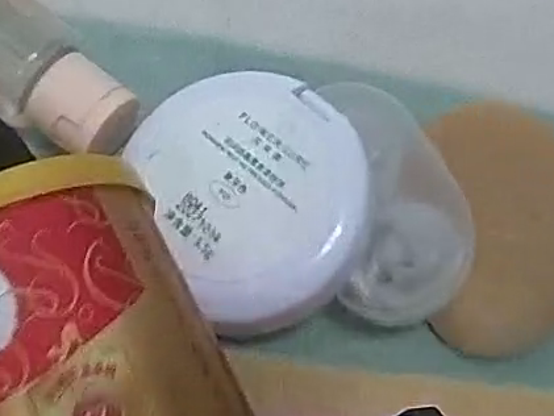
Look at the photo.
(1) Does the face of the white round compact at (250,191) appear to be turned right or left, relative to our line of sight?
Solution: Left
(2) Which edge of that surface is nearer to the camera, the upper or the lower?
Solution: The lower edge
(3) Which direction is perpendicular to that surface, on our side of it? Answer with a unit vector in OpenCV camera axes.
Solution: [-0.20, -0.31, -0.93]
